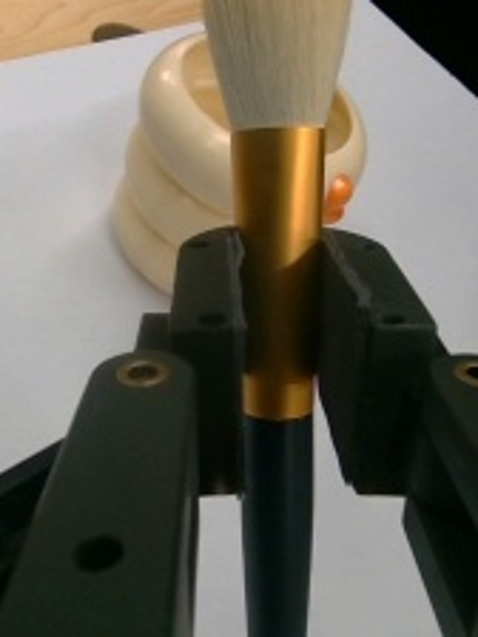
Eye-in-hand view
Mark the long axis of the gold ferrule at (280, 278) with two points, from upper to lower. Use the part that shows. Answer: (276, 130) and (283, 419)
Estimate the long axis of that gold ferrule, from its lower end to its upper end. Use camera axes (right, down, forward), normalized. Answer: x=-0.03, y=-0.99, z=-0.15
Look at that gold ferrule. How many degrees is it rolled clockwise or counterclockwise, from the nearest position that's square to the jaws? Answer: CCW by 2 degrees.
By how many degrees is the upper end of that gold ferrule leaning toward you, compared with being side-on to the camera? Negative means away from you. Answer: 5
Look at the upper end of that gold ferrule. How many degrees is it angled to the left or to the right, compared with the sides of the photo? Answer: Left by 1 degree.
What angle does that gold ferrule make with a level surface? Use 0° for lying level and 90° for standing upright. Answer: 40 degrees.
